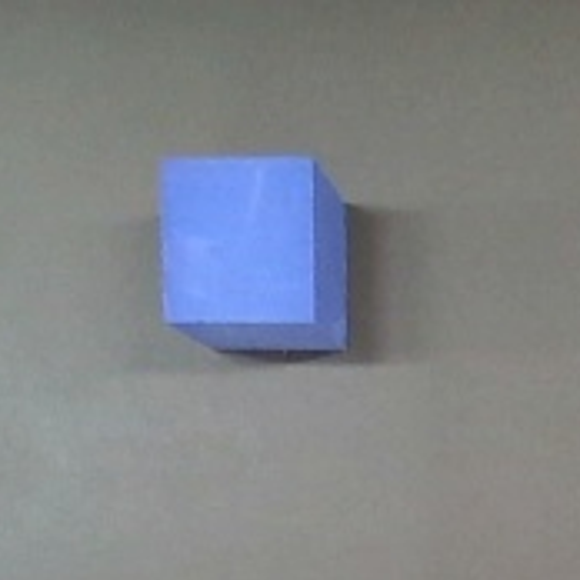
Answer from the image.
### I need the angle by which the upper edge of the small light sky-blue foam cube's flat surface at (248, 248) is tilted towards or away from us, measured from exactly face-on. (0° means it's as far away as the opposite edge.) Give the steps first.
Normal (right, down, forward): (-0.22, -0.14, -0.96)
Result: Away from us by 10°

